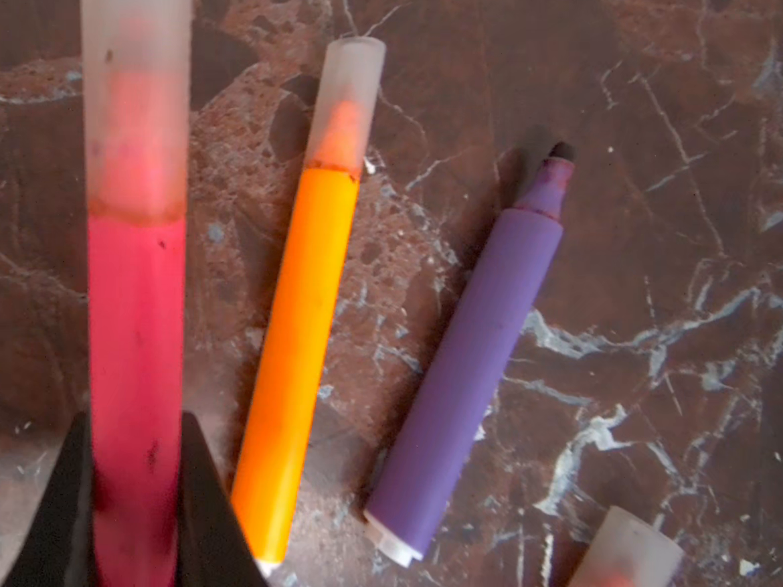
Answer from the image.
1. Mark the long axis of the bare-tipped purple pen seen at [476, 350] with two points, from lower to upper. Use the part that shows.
[385, 555] and [567, 143]
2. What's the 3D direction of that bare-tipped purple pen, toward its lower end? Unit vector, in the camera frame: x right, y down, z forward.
[-0.43, 0.89, -0.17]
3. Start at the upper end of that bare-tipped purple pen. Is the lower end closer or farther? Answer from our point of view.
Closer
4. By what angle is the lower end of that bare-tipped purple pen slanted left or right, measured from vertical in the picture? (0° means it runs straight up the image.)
Left by 24 deg
